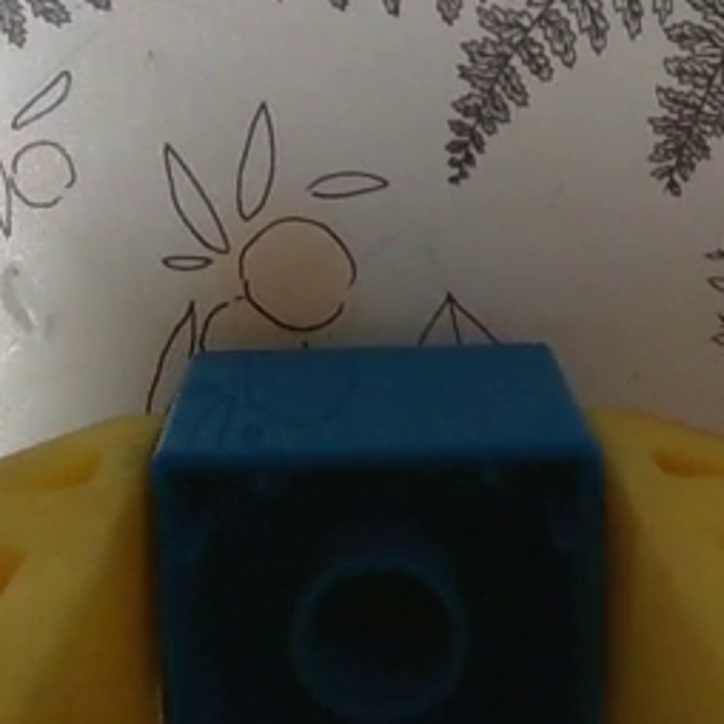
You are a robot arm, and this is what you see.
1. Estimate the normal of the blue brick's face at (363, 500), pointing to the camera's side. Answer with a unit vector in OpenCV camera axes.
x=0.06, y=0.33, z=-0.94
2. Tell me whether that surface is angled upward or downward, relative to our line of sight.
Downward.
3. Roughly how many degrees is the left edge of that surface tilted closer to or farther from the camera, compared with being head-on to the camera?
Closer to the camera by 4 degrees.
